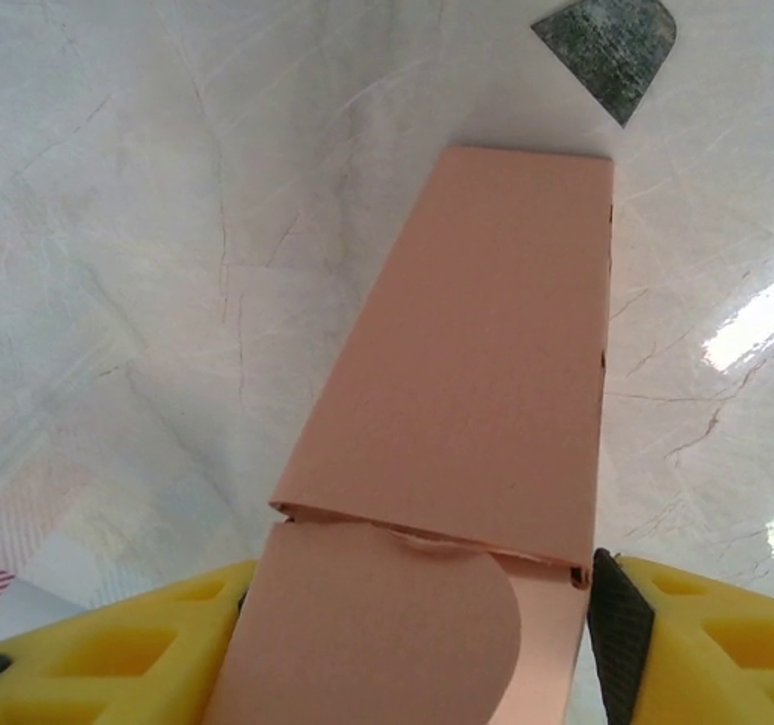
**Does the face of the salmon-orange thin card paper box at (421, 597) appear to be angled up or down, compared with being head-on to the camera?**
Up

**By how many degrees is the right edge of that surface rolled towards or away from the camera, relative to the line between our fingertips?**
Towards by 4°

